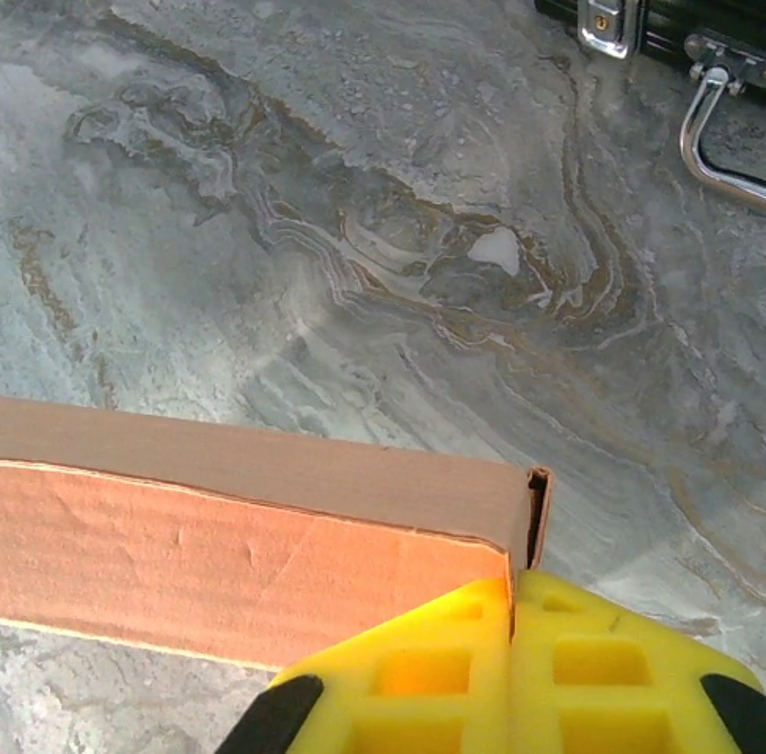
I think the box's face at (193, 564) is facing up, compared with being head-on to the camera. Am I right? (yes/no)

no

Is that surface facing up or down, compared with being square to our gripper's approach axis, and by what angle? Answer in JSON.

{"direction": "up", "degrees": 6}

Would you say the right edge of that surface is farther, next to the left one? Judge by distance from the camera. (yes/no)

no

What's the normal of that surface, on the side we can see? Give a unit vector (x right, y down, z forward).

[-0.26, 0.32, -0.91]

